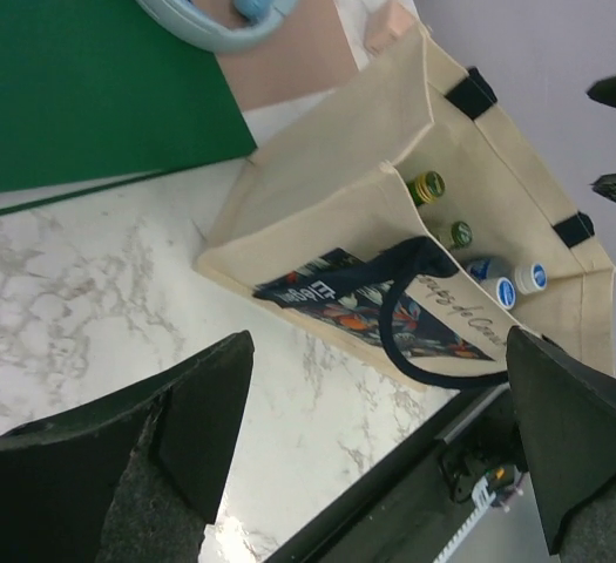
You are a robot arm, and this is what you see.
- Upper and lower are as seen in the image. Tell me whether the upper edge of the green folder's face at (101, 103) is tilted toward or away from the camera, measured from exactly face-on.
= away
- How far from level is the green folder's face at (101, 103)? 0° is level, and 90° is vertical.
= 13°
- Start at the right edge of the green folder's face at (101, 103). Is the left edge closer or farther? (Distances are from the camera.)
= closer
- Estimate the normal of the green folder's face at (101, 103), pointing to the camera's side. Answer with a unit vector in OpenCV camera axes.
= [0.69, -0.23, -0.69]
